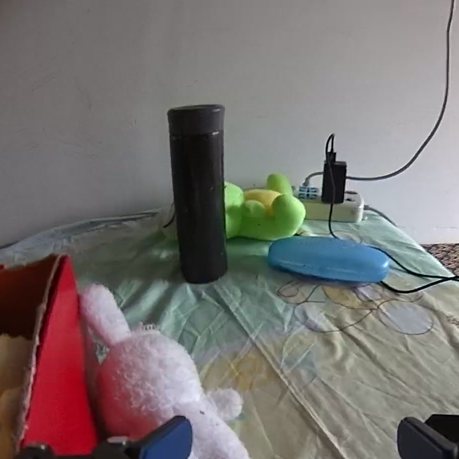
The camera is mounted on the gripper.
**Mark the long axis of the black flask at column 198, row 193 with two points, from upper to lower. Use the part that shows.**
column 200, row 105 and column 200, row 283

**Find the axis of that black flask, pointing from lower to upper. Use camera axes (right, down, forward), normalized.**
(0.01, -0.93, -0.37)

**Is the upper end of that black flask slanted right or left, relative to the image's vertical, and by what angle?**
0 degrees

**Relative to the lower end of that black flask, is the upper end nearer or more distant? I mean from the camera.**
nearer

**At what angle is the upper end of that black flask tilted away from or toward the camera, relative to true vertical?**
away by 2 degrees

